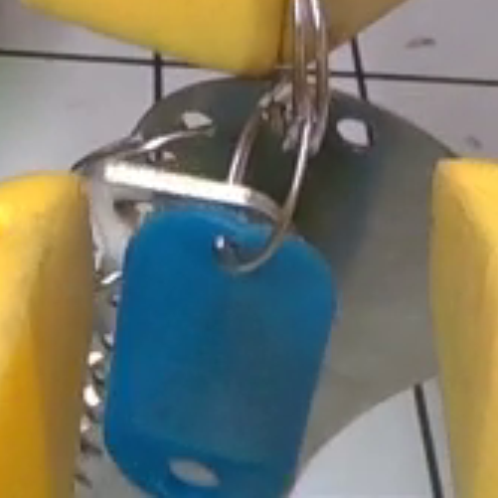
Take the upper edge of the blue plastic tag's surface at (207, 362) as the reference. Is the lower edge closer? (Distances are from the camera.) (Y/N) N
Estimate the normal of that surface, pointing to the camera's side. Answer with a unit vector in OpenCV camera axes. x=0.01, y=0.56, z=-0.83
